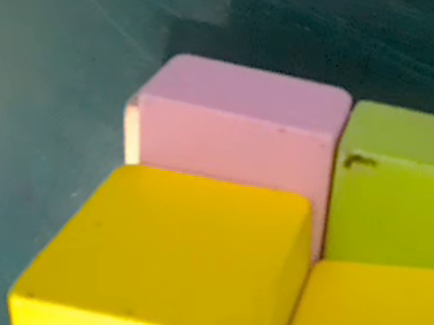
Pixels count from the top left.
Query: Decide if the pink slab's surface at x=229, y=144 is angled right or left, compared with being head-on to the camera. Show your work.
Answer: Normal (right, down, forward): x=-0.35, y=0.40, z=-0.85
Result: Left.
